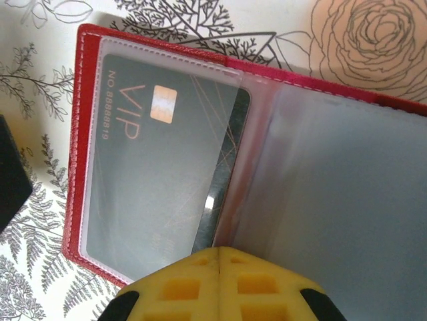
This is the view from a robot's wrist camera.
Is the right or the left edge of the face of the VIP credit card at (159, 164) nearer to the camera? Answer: Right.
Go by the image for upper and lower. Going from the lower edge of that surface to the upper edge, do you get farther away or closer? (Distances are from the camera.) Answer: Closer.
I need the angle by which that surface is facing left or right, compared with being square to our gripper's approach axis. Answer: Left by 22 deg.
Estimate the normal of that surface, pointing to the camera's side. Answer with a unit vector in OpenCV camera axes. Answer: [-0.37, 0.21, -0.90]
